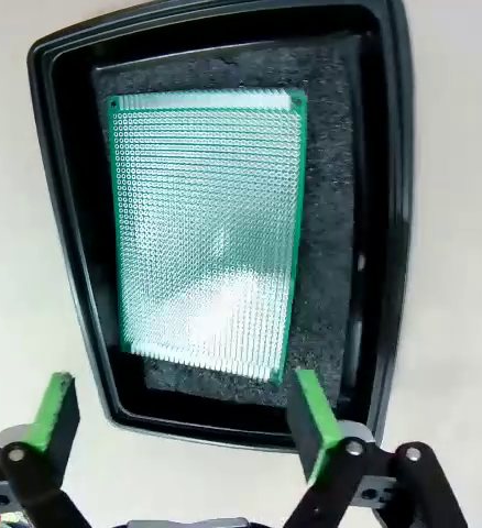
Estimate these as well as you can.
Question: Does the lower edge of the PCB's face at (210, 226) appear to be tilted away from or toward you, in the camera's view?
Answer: away from me

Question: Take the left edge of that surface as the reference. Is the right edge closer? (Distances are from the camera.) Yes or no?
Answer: yes

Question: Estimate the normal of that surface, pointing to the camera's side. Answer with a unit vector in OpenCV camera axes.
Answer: x=-0.18, y=0.33, z=-0.92

